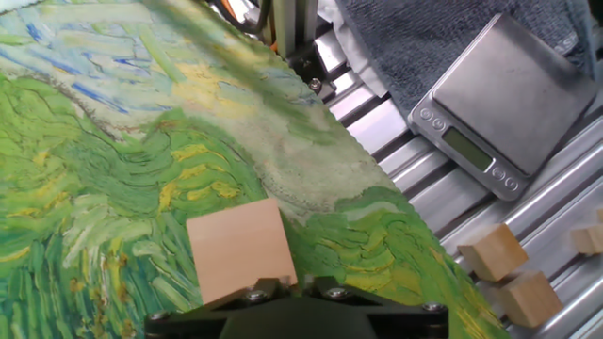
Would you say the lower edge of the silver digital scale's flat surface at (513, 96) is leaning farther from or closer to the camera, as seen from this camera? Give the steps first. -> Normal (right, down, forward): x=0.02, y=-0.17, z=-0.99
Result: closer
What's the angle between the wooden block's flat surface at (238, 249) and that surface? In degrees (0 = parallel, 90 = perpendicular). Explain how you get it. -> Normal (right, down, forward): x=0.03, y=-0.21, z=-0.98
Other normal: x=0.02, y=-0.17, z=-0.99
Result: 2 deg
